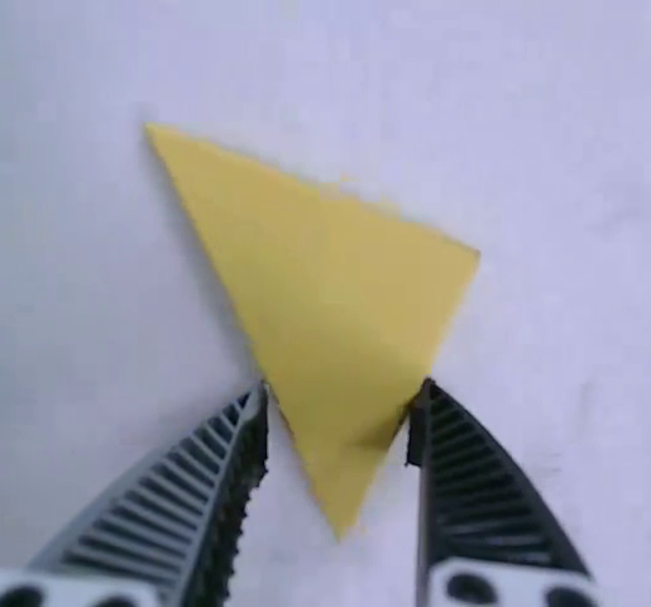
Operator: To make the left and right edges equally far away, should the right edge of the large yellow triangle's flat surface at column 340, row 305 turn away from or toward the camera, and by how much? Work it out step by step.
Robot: Normal (right, down, forward): x=-0.04, y=0.15, z=-0.99
Result: Turn it 1 deg away from the camera.
